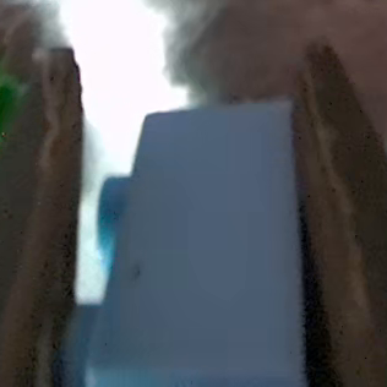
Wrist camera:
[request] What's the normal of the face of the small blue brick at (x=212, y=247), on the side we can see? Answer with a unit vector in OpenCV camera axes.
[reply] x=-0.08, y=-0.76, z=-0.64
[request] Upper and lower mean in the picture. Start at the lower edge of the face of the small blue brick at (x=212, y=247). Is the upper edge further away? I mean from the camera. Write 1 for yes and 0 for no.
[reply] 1
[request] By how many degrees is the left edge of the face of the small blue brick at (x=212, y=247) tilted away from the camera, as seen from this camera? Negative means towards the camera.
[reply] 6
